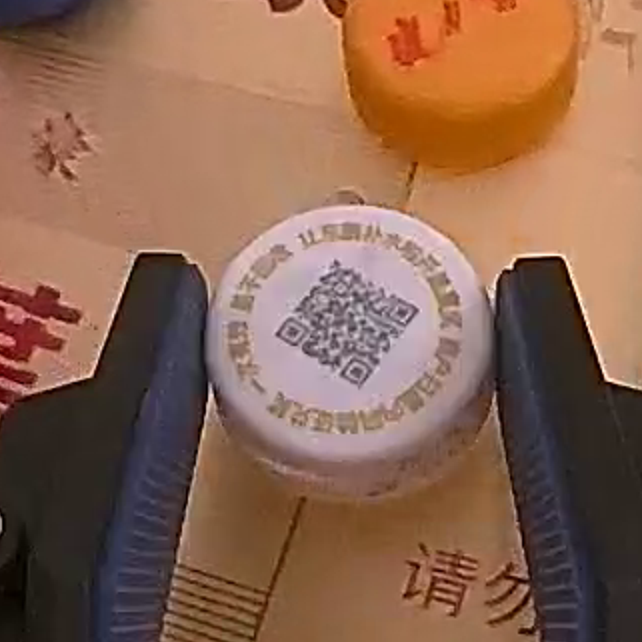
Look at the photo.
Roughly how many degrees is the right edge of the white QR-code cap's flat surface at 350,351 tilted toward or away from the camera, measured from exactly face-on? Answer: Toward the camera by 6 deg
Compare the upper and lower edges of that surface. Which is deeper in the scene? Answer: The upper edge
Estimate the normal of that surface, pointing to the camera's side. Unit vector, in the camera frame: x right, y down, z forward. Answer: x=-0.12, y=-0.31, z=-0.94
